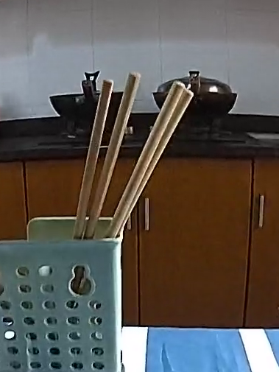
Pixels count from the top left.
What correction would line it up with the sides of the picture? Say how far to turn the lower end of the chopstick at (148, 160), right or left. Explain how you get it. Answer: Ends: lower (112, 236); upper (184, 85)
Result: turn it 26° right
